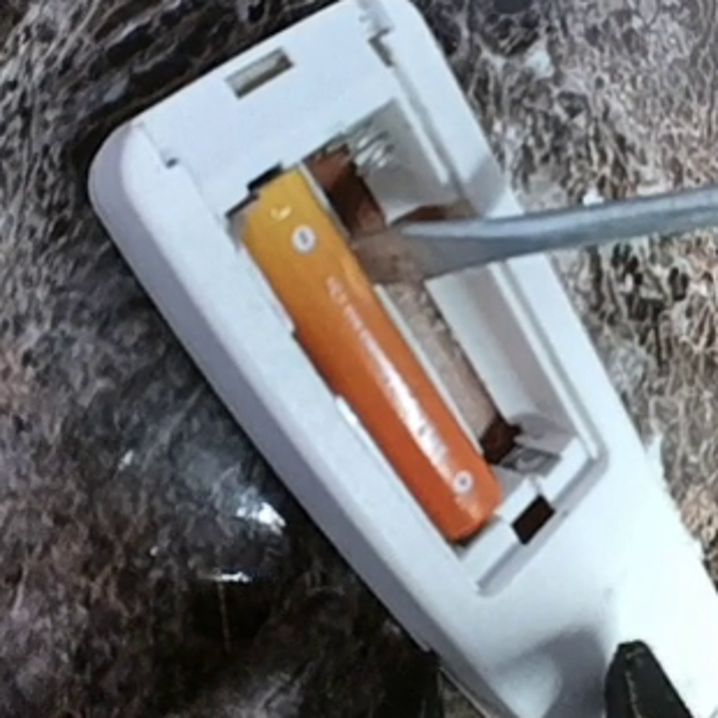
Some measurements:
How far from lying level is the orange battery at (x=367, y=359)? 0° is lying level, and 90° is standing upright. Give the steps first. Ends: upper (x=259, y=186); lower (x=482, y=528)
Axis, lower to upper (right, down, forward): (-0.52, -0.79, -0.33)
Up: (0.46, 0.07, -0.89)
Result: 0°
